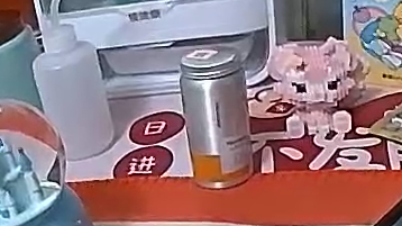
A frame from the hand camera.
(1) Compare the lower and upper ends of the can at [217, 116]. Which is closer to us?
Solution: The upper end
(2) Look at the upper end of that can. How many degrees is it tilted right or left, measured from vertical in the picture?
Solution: 5° left
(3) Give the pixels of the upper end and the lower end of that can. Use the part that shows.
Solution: [212, 45] and [223, 187]
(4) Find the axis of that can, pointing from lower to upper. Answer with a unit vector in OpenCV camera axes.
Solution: x=-0.10, y=-0.93, z=-0.37
